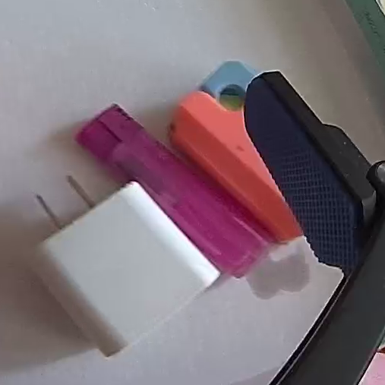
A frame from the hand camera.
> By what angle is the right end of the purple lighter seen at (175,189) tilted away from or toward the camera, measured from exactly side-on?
1° away from the camera
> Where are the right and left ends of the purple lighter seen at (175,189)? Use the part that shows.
(259,259) and (93,115)
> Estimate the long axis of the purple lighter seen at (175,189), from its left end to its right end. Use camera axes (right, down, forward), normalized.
x=0.74, y=0.67, z=0.05
